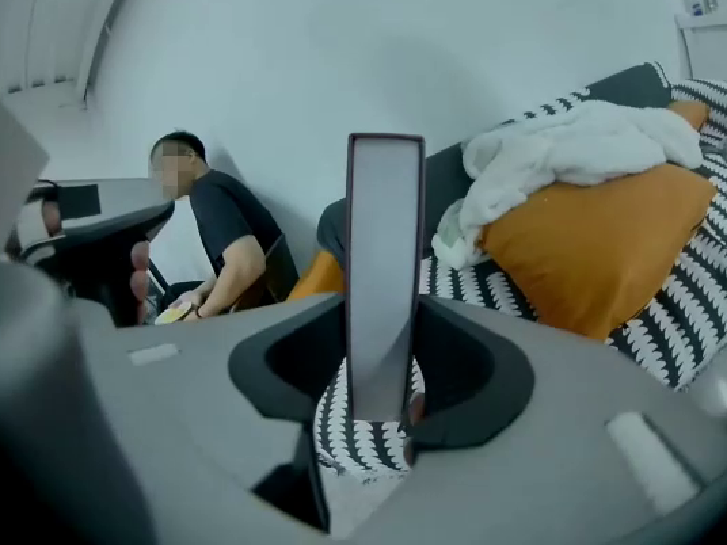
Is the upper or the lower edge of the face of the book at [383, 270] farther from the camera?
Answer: the lower edge
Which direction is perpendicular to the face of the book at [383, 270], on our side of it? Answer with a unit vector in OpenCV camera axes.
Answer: x=-0.06, y=0.37, z=-0.93
